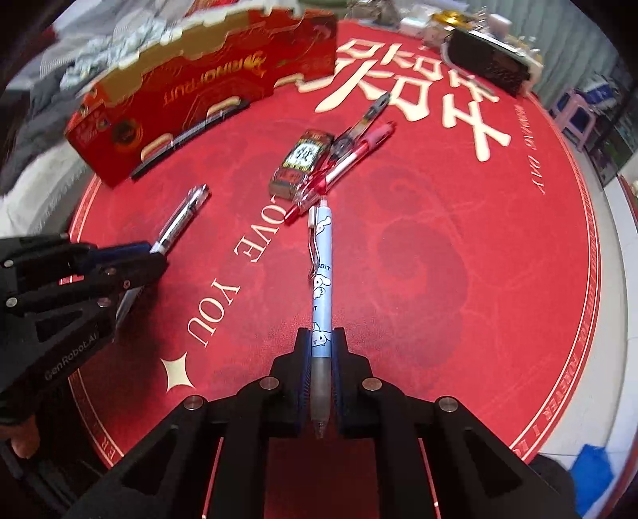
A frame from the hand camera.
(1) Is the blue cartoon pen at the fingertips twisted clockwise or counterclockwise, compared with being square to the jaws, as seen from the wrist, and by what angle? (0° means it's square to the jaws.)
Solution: Counterclockwise by 1 degree
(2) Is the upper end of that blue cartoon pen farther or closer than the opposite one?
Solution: Farther
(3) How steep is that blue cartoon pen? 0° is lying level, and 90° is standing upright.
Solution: 5 degrees
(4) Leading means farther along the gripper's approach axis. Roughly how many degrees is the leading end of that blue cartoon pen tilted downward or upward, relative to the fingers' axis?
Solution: Upward by 50 degrees
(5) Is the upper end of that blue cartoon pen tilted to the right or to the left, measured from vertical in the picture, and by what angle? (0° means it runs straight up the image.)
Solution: 0 degrees
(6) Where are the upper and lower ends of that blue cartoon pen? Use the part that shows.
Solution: (320, 197) and (322, 437)
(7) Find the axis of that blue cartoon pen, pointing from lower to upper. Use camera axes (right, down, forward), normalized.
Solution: x=0.00, y=-0.88, z=0.47
